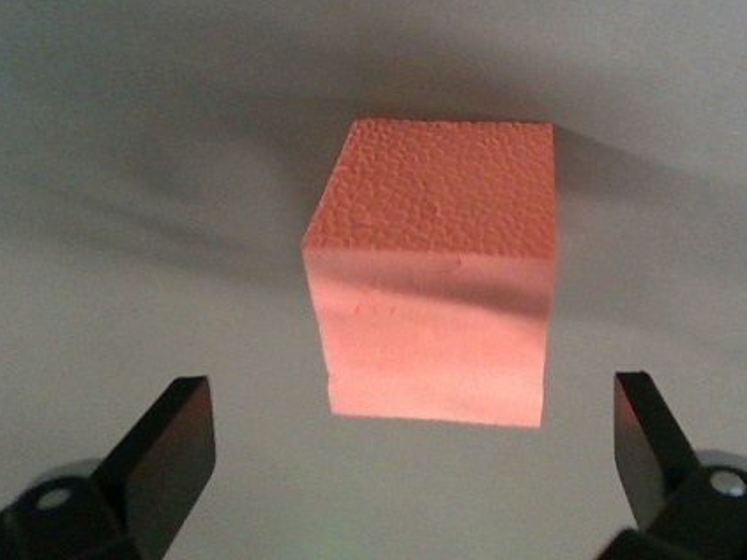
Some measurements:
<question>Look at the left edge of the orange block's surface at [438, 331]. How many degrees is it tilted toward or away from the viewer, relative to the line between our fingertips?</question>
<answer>8° away from the viewer</answer>
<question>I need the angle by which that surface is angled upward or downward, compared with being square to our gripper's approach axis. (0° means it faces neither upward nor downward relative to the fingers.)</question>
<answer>24° downward</answer>
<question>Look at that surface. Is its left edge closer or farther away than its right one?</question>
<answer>farther away</answer>
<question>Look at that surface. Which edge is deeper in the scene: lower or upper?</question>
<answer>the lower edge</answer>
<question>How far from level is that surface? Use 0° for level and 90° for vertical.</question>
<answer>2°</answer>
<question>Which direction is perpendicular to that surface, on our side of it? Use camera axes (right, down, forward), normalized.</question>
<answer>[-0.22, 0.66, -0.72]</answer>
